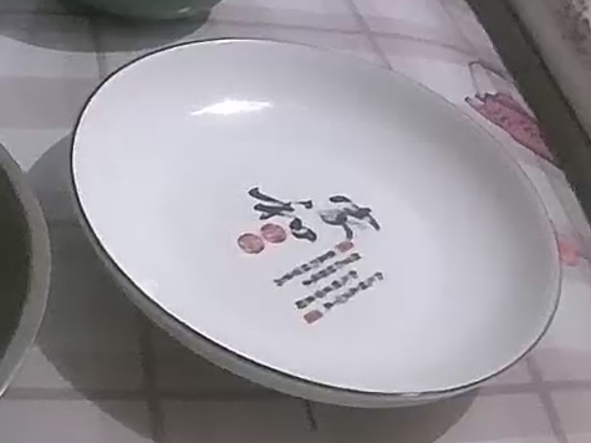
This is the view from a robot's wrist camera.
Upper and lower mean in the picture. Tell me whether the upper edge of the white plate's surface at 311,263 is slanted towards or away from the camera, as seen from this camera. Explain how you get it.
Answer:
Normal (right, down, forward): [0.29, -0.70, -0.65]
Result: Away
